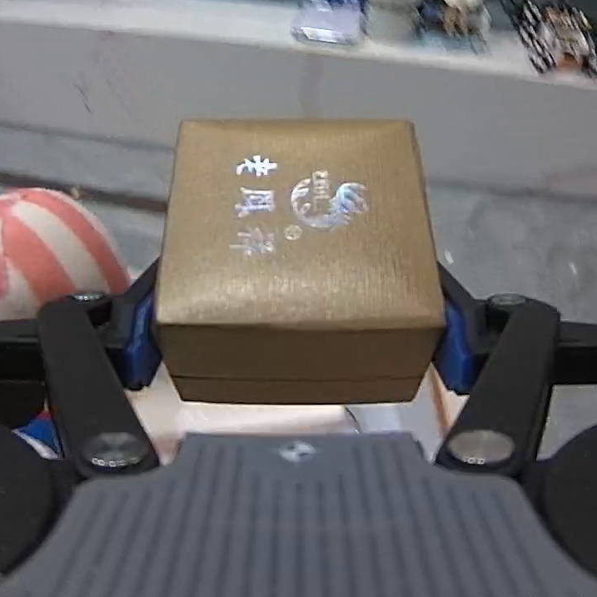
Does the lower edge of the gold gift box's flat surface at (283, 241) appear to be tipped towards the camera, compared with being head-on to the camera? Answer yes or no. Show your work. Normal (right, down, forward): (0.02, -0.41, -0.91)
Result: Yes.
